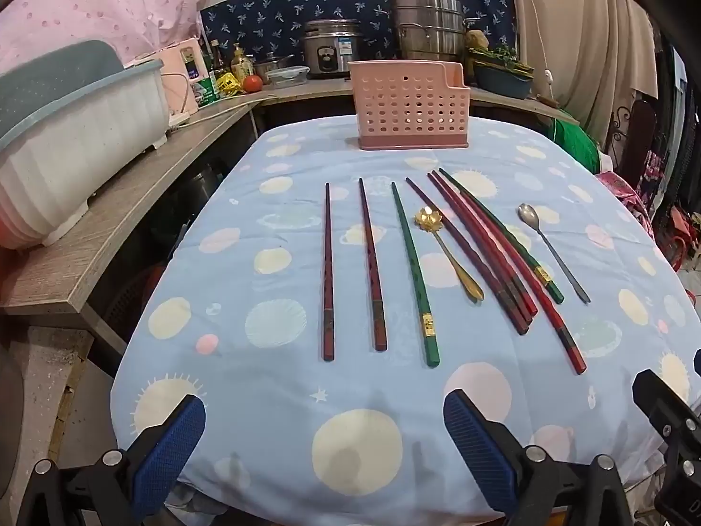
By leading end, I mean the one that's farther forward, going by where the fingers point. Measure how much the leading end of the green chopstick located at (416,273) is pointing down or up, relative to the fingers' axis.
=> 35° up
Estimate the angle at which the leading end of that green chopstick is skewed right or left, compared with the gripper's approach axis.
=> 5° right
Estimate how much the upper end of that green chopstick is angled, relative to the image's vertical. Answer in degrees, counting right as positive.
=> -13
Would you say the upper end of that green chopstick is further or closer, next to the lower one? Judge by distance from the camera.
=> Further
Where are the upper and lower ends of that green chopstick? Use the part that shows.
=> (392,182) and (434,367)
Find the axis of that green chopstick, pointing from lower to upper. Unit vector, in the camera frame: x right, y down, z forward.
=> (0.00, -0.67, 0.75)
